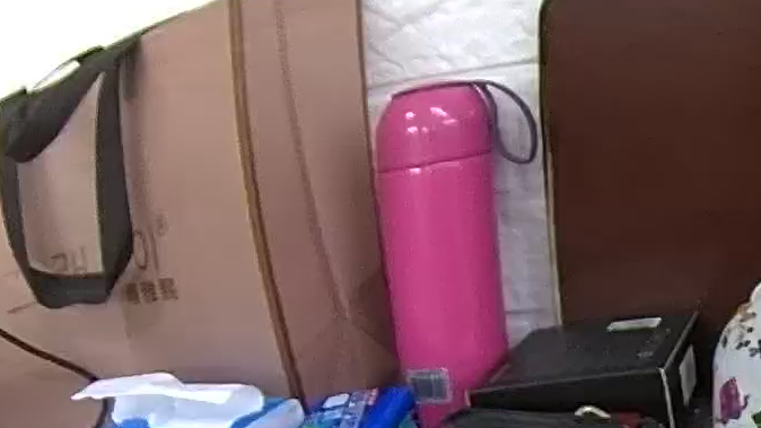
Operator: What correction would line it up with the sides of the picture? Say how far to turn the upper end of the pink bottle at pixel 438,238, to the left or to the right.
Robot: turn it 4 deg to the right
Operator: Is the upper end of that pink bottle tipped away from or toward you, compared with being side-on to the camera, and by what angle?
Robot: 7 deg toward me
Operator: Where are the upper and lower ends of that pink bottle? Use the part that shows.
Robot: 432,83 and 455,393
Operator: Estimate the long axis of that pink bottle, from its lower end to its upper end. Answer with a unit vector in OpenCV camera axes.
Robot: x=-0.14, y=-0.99, z=-0.08
